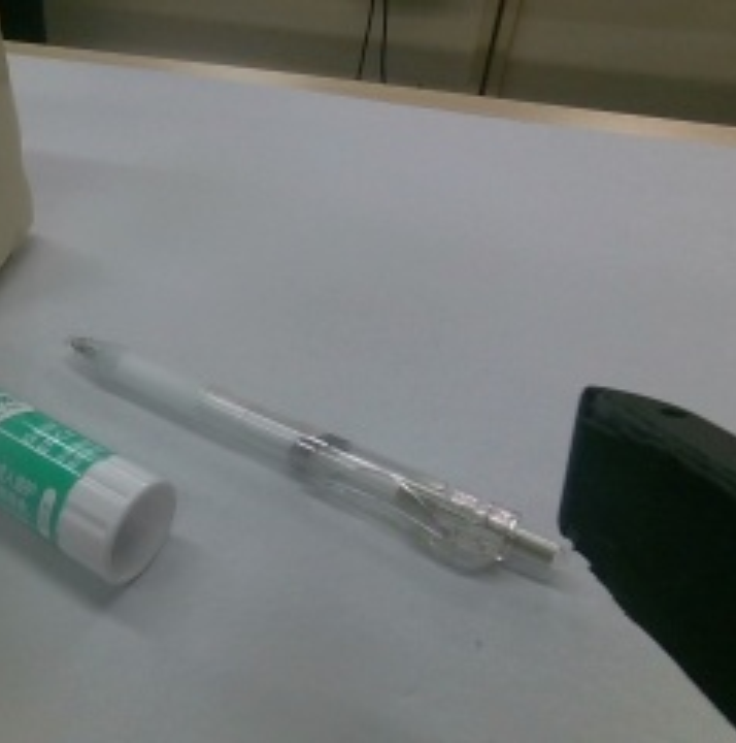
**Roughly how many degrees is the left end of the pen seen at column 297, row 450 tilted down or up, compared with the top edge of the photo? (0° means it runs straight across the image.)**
25 deg up.

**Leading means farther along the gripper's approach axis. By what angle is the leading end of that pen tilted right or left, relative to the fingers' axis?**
55 deg left.

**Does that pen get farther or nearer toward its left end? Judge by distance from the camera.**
Farther.

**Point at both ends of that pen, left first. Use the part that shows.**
column 68, row 345 and column 557, row 569

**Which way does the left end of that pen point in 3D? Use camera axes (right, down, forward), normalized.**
(-0.90, -0.34, 0.28)

